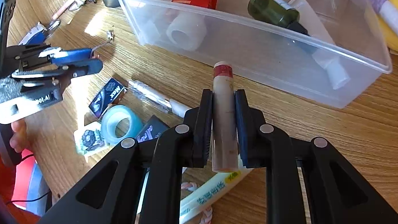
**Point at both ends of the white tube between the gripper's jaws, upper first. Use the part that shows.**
x=223, y=61 and x=224, y=172

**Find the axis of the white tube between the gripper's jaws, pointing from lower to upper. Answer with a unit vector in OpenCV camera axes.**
(0.07, -0.91, 0.42)

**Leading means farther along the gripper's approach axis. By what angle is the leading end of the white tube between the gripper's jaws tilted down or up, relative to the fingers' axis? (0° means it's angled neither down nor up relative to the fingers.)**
31° up.

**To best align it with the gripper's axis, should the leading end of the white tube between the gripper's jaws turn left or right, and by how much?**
0°.

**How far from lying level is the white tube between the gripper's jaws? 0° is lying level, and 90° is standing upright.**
3°.

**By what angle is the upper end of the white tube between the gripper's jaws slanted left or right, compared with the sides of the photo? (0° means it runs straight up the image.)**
0°.

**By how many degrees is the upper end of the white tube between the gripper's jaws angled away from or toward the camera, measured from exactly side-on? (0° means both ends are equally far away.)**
26° away from the camera.

